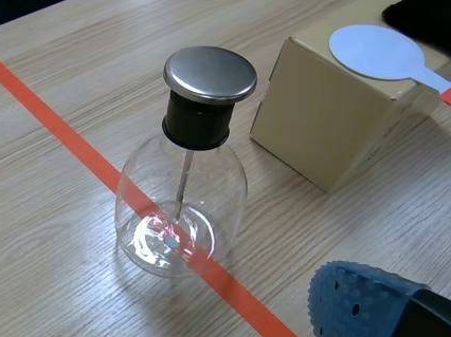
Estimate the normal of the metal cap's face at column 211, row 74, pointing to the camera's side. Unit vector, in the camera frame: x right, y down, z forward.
(0.23, -0.68, -0.69)
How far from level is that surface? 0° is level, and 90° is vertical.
2°
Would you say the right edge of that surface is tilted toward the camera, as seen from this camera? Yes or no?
no
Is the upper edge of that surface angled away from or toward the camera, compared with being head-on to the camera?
away
